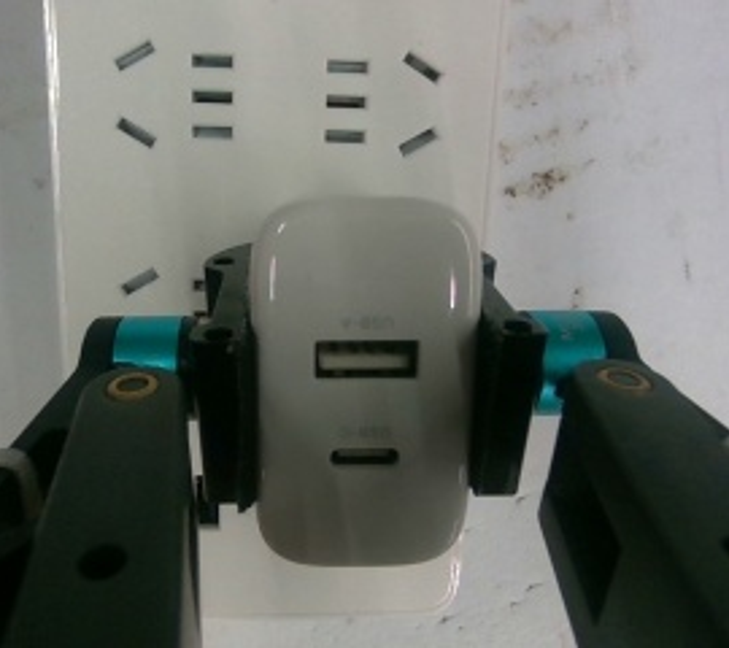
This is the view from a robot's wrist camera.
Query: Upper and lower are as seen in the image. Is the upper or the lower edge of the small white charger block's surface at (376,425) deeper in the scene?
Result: the lower edge
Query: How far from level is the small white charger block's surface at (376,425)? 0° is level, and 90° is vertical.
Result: 3°
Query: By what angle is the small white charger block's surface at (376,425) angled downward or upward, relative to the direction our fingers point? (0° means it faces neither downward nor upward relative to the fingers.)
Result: upward by 5°
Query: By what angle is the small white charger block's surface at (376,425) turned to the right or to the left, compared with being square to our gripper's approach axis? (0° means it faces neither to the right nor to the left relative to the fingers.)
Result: 0°
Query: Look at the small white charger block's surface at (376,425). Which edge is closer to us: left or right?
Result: the left edge
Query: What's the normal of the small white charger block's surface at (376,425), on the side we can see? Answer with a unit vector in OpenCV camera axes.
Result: (0.13, 0.23, -0.97)
